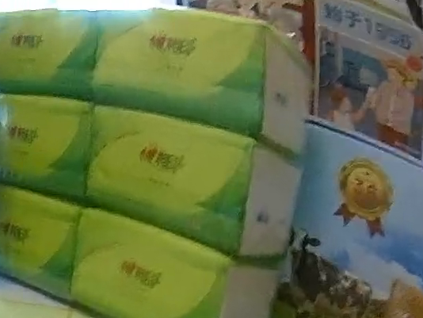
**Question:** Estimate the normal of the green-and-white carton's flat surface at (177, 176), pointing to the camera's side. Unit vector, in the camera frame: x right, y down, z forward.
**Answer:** x=-0.45, y=-0.11, z=-0.89

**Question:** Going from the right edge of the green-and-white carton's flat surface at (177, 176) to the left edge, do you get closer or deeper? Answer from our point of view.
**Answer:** Deeper.

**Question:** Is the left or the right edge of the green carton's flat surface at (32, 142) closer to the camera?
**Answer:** Right.

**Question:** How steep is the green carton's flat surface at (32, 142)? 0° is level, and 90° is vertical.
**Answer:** 89 degrees.

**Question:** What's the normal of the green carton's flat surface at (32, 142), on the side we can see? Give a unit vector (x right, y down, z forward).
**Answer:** x=-0.46, y=-0.11, z=-0.88

